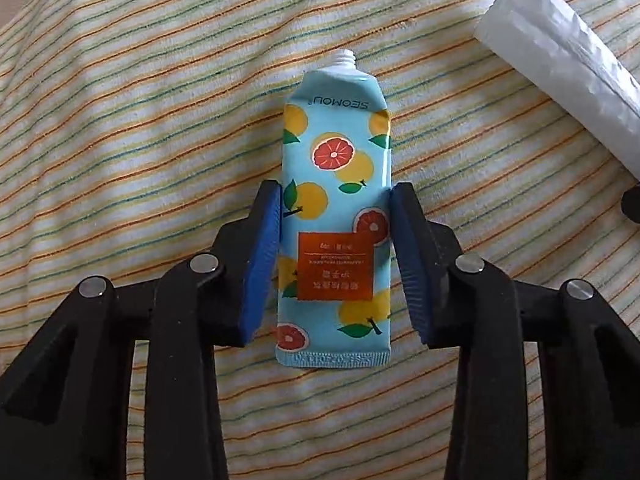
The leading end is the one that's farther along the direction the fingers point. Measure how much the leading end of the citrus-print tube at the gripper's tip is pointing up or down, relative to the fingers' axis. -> Up by 56°
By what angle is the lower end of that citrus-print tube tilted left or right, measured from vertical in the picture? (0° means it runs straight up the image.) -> Left by 2°
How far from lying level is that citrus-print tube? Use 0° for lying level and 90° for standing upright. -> 2°
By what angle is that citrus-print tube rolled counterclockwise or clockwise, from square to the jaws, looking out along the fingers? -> Clockwise by 2°
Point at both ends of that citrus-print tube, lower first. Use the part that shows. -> 329,370 and 341,48
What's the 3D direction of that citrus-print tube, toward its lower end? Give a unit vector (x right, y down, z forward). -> x=-0.04, y=1.00, z=0.06
